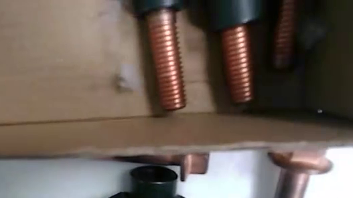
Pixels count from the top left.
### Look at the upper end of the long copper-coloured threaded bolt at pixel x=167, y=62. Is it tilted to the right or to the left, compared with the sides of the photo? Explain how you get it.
Ends: upper x=158, y=9; lower x=174, y=110
Result: to the left

